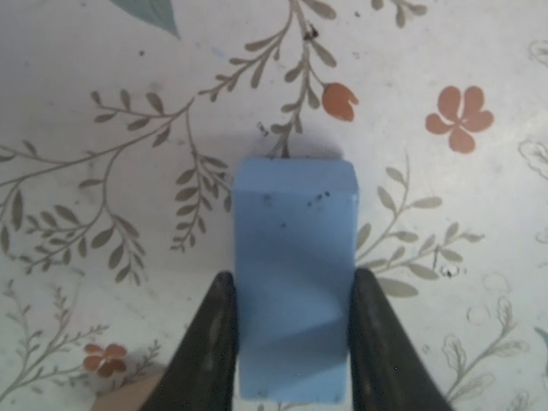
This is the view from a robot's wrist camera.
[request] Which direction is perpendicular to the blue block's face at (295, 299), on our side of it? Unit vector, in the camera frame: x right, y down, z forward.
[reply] (-0.07, 0.50, -0.86)
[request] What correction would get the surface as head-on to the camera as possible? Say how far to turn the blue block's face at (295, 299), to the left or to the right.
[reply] Turn it 1° right
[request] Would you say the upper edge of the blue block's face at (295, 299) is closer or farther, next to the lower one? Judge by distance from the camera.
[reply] Closer
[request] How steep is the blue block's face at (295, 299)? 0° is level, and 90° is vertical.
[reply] 3°
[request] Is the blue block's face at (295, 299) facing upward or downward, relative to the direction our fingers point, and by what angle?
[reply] 14° up
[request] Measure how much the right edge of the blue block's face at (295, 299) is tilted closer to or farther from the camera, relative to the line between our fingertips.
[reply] 1° closer
